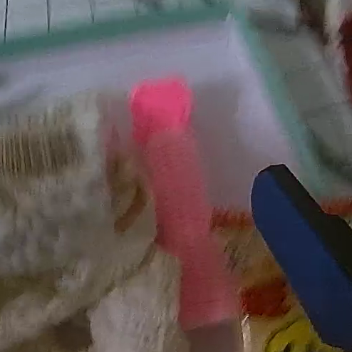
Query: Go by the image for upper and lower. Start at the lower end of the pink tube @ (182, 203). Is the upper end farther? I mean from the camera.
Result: Yes.
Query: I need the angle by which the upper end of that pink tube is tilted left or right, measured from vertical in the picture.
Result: 17 degrees left.
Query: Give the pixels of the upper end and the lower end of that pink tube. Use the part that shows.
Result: (143, 82) and (218, 324)
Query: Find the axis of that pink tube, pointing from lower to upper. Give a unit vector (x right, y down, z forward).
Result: x=-0.29, y=-0.86, z=0.42
